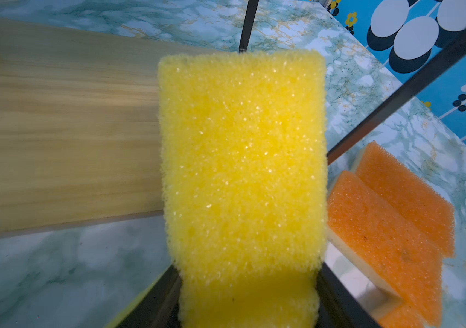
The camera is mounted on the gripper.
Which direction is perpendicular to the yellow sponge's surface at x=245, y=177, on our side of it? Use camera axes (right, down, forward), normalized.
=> x=-0.09, y=0.11, z=-0.99
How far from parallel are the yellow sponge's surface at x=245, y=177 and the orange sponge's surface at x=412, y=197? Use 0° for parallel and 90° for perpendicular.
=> 39 degrees
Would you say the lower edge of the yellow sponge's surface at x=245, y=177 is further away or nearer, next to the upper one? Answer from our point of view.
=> further away
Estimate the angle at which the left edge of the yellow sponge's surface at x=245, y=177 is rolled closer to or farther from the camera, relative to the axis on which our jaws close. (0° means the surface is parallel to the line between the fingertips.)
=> 1 degree farther
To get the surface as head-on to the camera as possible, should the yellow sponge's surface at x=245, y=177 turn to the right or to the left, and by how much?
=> turn it 1 degree right
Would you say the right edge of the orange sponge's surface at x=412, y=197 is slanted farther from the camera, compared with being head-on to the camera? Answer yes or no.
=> yes
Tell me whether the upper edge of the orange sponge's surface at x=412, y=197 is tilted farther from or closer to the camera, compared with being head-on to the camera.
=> farther
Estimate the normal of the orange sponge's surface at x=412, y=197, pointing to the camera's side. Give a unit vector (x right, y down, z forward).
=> x=0.20, y=-0.47, z=-0.86
